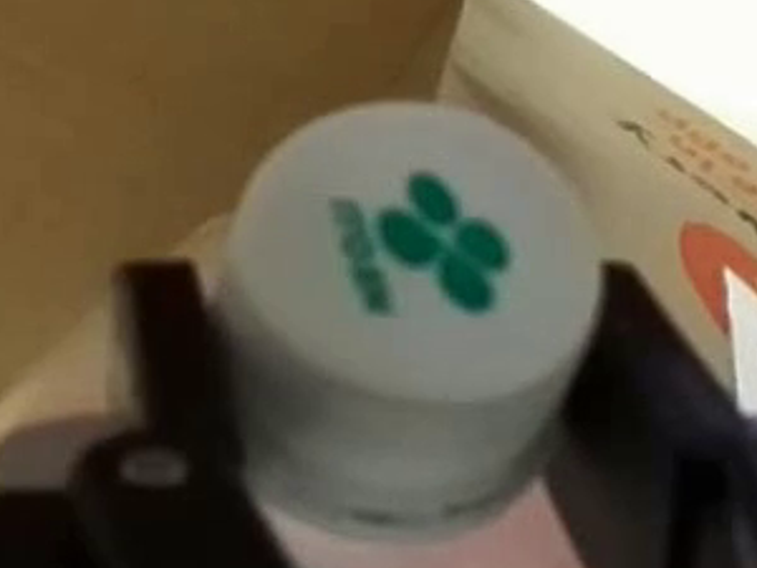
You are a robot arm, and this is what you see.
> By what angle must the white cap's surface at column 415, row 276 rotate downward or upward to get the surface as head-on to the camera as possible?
Turn it 37 degrees down
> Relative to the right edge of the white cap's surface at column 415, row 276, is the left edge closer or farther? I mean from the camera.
Closer
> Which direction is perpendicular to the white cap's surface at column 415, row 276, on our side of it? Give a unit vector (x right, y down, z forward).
x=0.22, y=-0.59, z=-0.78
